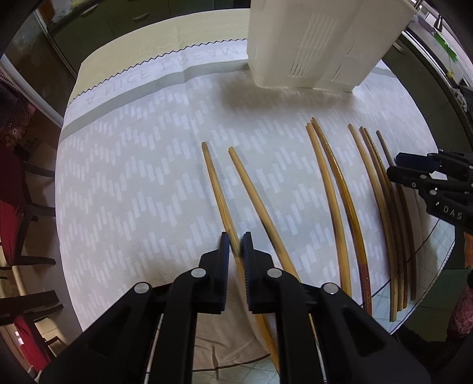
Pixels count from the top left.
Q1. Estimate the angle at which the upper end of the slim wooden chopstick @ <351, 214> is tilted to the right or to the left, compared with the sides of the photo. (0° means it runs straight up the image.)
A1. To the left by 16 degrees

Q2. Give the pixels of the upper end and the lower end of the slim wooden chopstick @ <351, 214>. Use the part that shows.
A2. <312, 118> and <367, 315>

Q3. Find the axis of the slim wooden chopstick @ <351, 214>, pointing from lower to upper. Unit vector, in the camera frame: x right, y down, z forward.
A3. (-0.29, -0.94, 0.19)

